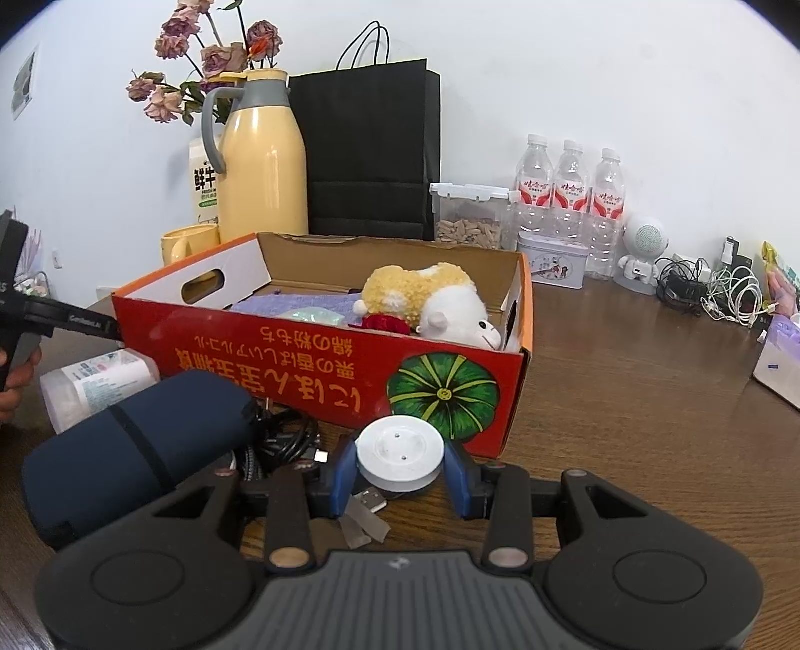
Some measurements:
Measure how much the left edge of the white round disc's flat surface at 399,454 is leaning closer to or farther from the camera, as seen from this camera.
closer by 2 deg
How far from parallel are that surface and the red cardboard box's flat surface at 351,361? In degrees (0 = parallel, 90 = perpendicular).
77 deg
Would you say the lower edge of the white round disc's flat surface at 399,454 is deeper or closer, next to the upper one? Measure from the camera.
closer
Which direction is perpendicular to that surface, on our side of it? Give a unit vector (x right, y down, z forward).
(0.04, -0.76, -0.65)
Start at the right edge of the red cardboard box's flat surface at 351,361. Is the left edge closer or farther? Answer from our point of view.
farther
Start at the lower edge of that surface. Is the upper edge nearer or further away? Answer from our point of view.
nearer
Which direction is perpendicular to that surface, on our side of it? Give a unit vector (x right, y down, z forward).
(-0.29, 0.43, -0.86)
